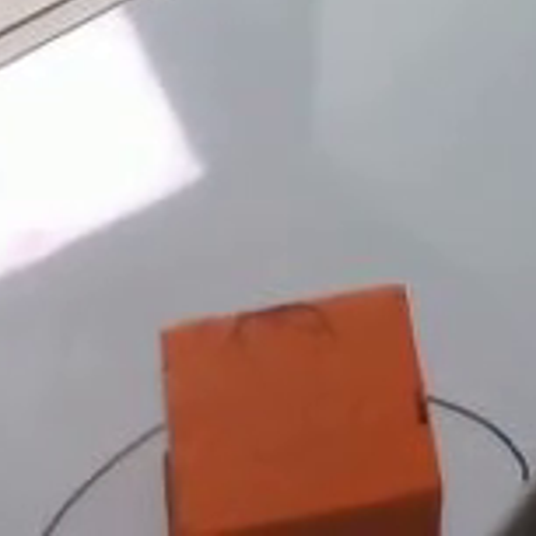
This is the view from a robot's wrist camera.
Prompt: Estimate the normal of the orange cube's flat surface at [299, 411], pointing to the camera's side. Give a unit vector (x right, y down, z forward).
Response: [-0.02, -0.60, -0.80]

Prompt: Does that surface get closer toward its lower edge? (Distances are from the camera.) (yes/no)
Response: yes

